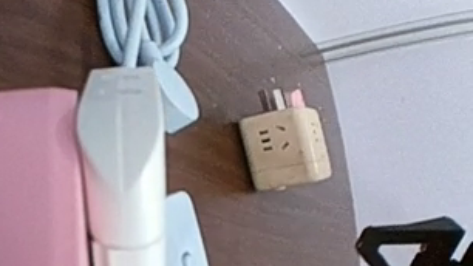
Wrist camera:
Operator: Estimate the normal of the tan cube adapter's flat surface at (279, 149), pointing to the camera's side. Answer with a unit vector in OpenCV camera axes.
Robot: x=-0.34, y=-0.01, z=-0.94
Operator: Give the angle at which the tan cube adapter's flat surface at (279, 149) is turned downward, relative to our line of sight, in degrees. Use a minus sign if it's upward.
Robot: 0
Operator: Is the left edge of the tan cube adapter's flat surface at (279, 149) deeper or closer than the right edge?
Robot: Deeper.
